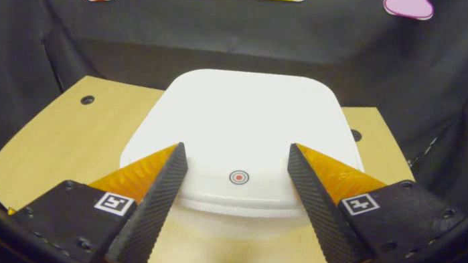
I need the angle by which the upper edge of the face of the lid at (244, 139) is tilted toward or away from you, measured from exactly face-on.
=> away by 37°
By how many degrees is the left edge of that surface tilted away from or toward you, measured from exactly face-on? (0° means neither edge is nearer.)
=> toward by 4°
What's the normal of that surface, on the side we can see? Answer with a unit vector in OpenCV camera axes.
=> (0.02, -0.63, -0.78)
